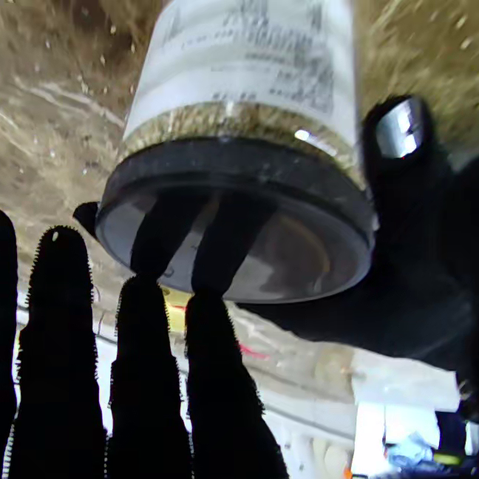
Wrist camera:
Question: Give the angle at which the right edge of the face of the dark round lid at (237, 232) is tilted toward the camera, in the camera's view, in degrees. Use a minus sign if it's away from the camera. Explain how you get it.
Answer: Normal (right, down, forward): x=-0.07, y=0.80, z=-0.60
Result: 7

